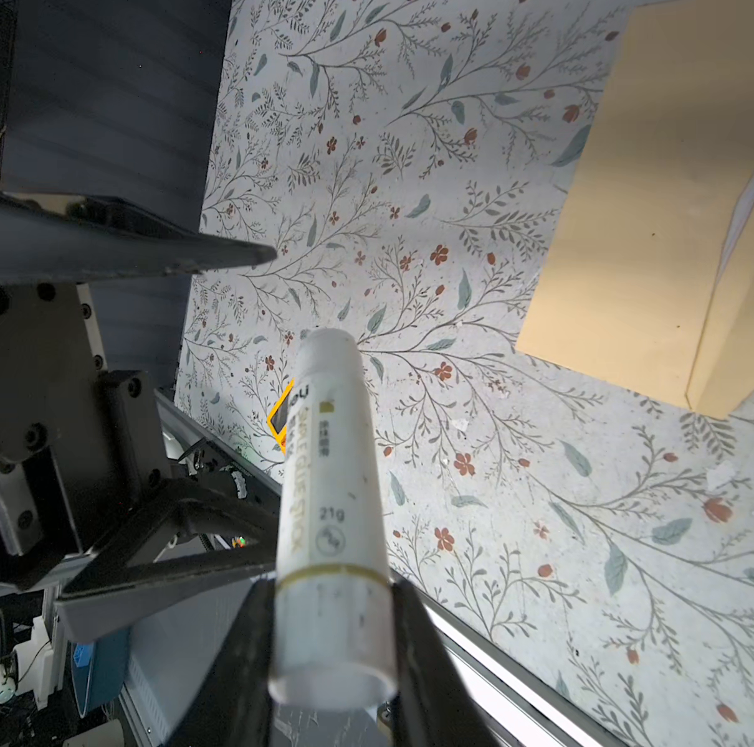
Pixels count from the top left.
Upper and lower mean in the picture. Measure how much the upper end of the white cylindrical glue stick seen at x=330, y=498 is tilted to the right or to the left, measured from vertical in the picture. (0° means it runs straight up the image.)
2 degrees left
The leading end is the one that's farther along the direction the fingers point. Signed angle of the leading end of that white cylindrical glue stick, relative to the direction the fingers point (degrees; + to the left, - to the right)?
2
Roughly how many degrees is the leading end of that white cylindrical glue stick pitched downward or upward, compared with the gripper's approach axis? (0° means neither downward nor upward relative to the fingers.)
12 degrees up
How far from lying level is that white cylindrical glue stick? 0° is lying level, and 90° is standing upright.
30 degrees
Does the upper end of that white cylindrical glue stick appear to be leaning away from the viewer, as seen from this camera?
yes
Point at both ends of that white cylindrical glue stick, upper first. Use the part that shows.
x=325, y=329 and x=336, y=709
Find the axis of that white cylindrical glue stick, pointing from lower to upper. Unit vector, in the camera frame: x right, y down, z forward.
(-0.11, -0.64, 0.76)
